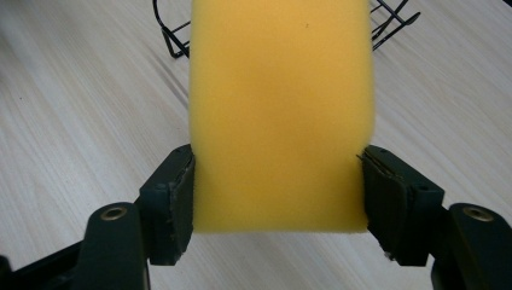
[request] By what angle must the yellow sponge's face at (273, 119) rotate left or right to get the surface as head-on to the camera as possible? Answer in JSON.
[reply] {"turn": "left", "degrees": 3}
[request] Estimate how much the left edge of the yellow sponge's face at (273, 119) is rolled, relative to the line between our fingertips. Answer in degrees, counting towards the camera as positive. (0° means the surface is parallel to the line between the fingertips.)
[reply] -1
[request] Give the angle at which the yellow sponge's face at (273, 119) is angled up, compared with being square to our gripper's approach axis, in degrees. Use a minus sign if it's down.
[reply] 21
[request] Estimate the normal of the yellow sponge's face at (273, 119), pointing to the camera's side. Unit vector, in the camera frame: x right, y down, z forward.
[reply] [-0.01, -0.05, -1.00]
